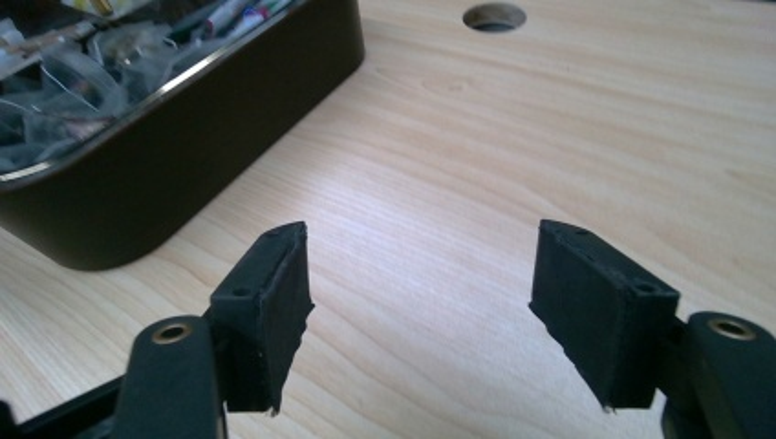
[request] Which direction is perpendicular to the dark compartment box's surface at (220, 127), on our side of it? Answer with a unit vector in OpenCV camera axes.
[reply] x=0.83, y=0.40, z=-0.39
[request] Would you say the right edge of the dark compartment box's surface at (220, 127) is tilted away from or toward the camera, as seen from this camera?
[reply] Away from the camera
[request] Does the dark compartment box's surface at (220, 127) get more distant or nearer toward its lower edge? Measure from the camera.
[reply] More distant
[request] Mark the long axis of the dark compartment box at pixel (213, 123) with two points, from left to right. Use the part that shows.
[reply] (43, 256) and (360, 9)
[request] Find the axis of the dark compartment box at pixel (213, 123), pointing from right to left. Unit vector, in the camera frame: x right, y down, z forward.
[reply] x=-0.56, y=0.70, z=-0.45
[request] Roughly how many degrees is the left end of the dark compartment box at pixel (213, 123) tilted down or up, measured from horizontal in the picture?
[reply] Down by 38°
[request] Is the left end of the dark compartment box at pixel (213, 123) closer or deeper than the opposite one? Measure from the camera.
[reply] Closer
